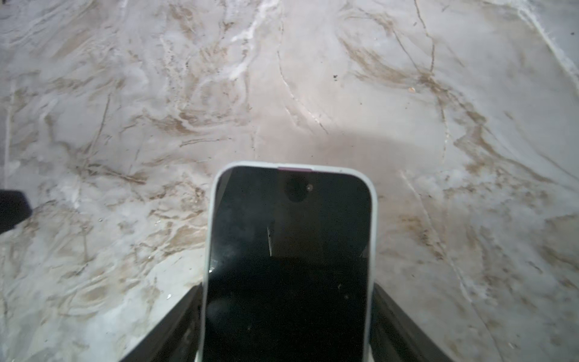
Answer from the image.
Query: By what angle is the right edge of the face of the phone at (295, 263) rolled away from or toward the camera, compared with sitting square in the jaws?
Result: Toward by 5 degrees
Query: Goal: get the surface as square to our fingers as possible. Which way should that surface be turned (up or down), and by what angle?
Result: Turn it down by 33 degrees
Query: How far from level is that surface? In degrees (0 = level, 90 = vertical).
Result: 11 degrees
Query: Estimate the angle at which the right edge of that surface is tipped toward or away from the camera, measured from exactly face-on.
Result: Toward by 2 degrees
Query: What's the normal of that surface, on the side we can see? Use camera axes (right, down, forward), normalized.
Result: x=-0.06, y=-0.10, z=-0.99
